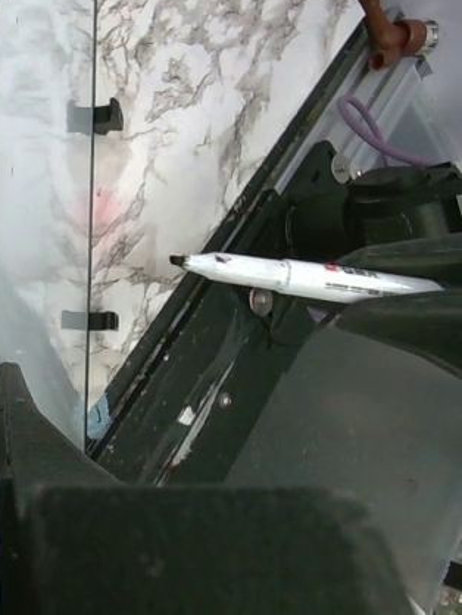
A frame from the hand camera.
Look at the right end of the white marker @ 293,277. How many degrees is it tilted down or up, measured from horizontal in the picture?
Down by 7°.

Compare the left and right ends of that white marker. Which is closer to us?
Left.

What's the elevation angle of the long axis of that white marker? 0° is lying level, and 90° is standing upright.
33°.

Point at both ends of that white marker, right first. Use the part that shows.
441,295 and 170,262

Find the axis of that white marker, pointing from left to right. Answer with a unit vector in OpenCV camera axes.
x=0.95, y=0.12, z=0.29

